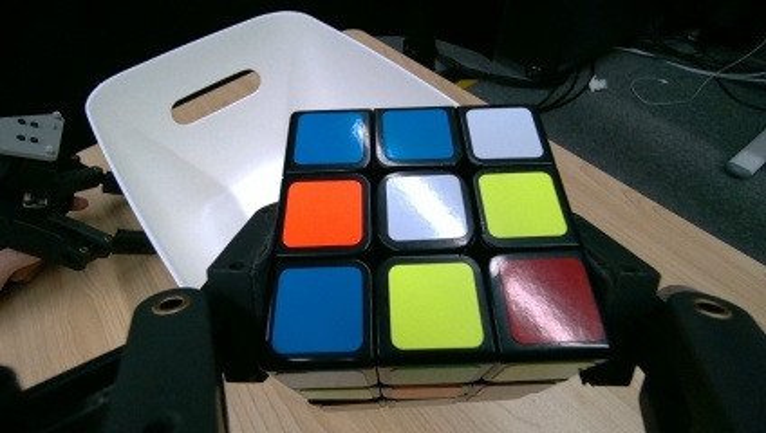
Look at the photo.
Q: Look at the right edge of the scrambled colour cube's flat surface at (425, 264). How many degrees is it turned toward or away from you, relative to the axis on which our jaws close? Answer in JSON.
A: {"direction": "toward", "degrees": 1}
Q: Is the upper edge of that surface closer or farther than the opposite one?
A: Farther.
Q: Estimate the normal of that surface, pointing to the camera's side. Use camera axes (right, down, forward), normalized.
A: [-0.01, -0.52, -0.85]
